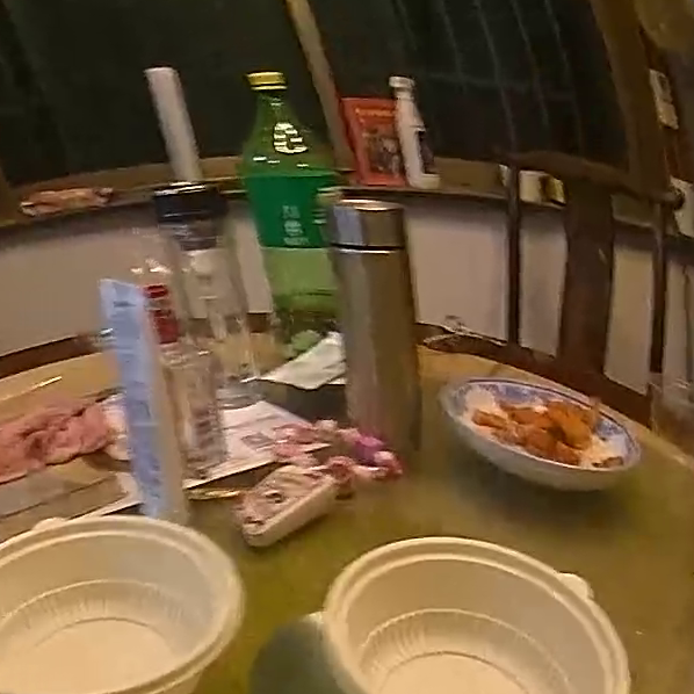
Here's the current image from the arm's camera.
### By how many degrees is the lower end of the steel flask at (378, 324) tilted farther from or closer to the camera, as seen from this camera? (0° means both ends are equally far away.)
13 degrees farther.

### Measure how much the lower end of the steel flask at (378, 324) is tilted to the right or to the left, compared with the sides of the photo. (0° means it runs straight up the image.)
6 degrees right.

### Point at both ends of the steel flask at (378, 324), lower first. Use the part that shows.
(386, 455) and (359, 195)

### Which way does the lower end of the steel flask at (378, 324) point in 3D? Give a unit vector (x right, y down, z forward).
x=0.04, y=0.97, z=0.25

